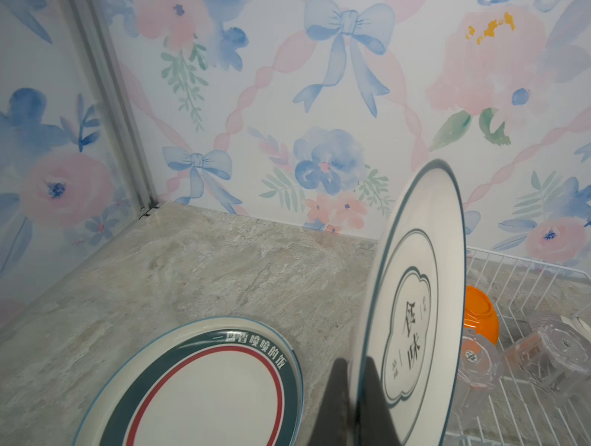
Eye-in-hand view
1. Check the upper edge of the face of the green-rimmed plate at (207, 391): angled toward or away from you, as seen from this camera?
Away
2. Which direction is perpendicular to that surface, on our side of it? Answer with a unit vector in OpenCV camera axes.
[0.08, -0.79, -0.61]
